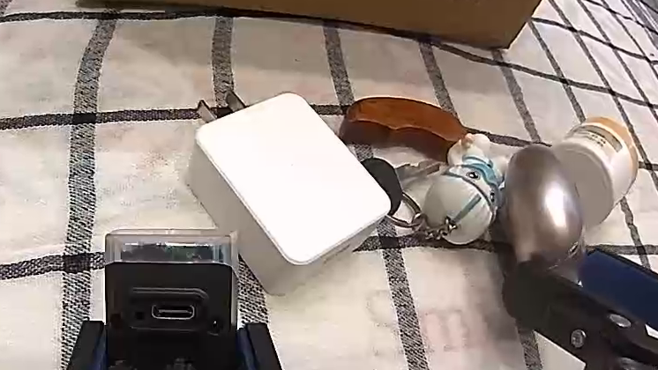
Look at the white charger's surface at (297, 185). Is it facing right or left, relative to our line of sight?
Right

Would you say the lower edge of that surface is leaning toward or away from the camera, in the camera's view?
Toward the camera

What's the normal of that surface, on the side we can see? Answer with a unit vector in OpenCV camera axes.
[0.34, -0.55, -0.76]

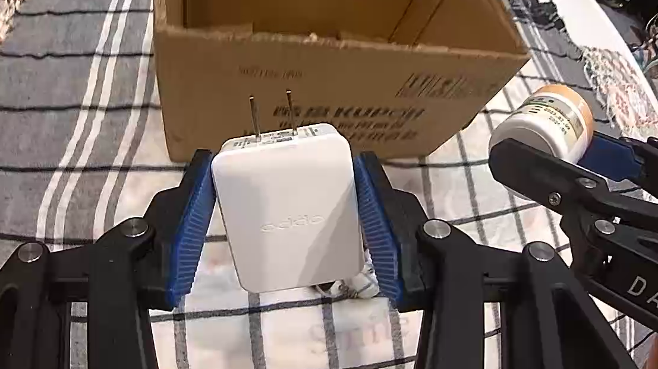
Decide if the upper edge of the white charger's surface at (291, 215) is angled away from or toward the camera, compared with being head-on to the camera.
Toward the camera

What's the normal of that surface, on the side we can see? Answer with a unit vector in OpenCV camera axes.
[0.13, 0.32, -0.94]

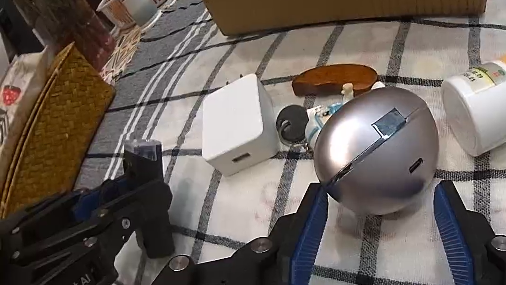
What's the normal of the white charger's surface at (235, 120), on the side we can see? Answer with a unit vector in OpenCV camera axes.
[-0.51, -0.48, -0.72]

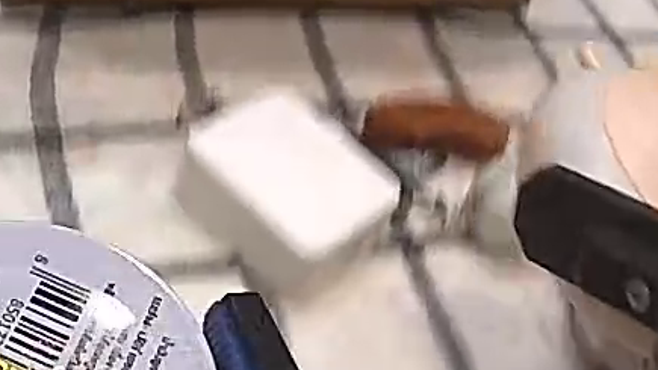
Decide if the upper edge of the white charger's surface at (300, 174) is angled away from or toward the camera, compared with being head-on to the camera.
Away from the camera

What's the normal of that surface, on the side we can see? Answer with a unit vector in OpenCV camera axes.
[0.29, -0.68, -0.68]

